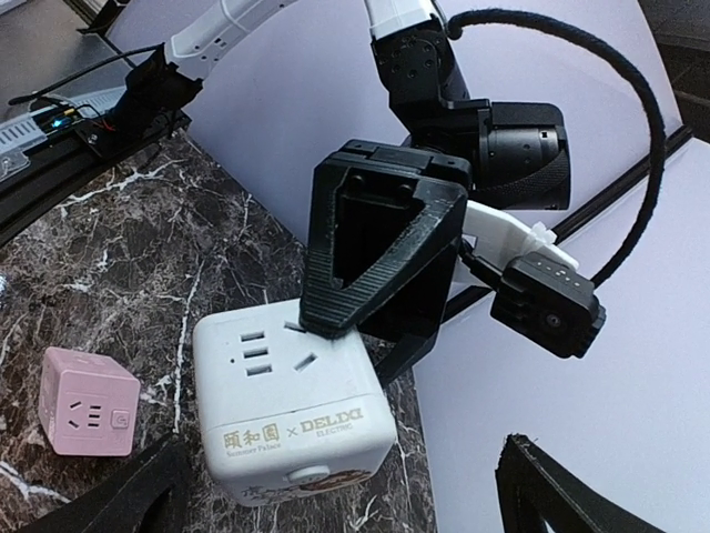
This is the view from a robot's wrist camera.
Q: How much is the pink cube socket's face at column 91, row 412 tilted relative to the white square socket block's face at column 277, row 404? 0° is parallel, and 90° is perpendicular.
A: 65 deg
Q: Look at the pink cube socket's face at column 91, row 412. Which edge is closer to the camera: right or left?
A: The left edge
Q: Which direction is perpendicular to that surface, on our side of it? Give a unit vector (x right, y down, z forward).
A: (0.82, 0.06, -0.57)
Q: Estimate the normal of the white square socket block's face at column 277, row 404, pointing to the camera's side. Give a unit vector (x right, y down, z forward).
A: (0.04, -0.68, -0.73)
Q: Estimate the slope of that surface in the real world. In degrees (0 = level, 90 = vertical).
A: 49 deg
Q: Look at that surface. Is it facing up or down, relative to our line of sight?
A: Up
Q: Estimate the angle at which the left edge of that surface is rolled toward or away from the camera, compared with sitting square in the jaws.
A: 2 deg toward the camera
